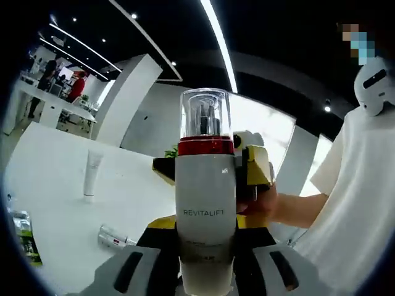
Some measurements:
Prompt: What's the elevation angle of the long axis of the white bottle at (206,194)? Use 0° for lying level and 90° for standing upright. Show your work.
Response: Ends: lower (209,295); upper (202,89)
Axis, upper to lower (right, down, forward): x=0.03, y=0.98, z=-0.22
Up: x=0.46, y=-0.89, z=0.03
Result: 59°

